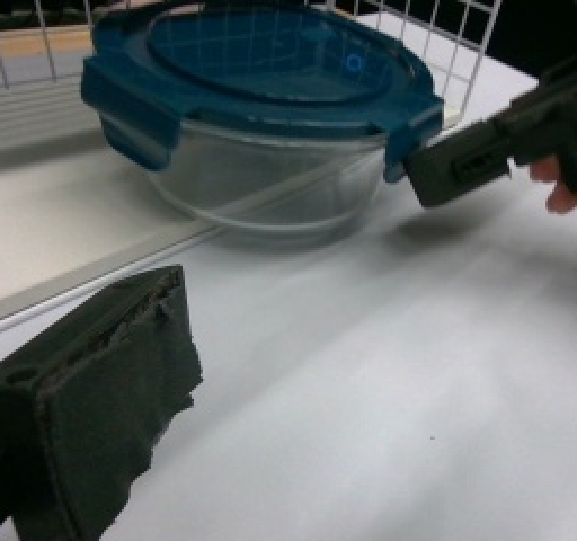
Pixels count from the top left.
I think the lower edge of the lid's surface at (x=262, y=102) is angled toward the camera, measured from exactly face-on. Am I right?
yes
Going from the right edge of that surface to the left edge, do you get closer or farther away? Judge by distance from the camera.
closer
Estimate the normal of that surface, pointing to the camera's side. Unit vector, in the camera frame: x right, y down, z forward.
[0.08, -0.72, -0.69]
